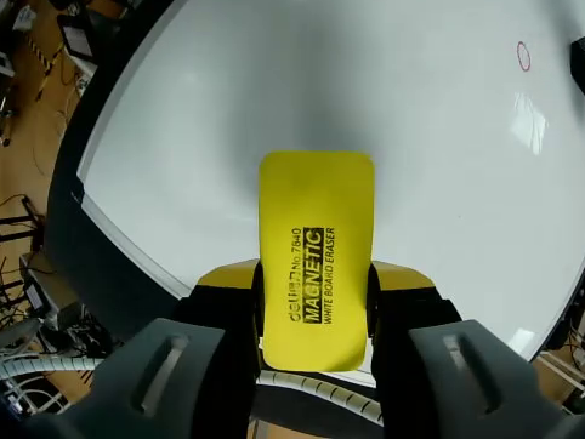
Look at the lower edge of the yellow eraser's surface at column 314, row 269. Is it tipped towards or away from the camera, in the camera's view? Away from the camera
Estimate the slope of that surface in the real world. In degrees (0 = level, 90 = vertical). 7°
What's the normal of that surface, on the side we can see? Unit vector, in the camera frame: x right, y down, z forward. (-0.05, 0.08, -1.00)
